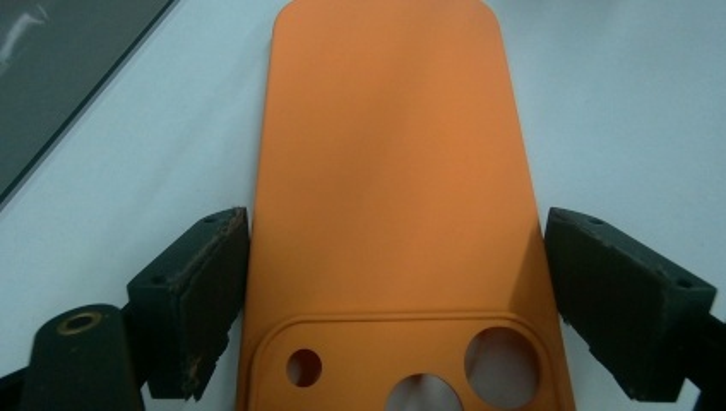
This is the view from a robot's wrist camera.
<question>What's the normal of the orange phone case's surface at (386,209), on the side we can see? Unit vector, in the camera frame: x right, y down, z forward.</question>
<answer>(-0.01, -0.39, -0.92)</answer>
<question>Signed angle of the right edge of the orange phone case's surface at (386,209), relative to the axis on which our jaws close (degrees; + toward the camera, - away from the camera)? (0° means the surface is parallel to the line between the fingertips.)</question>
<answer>0</answer>
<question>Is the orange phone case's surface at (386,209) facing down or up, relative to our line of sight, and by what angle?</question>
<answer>22 degrees up.</answer>
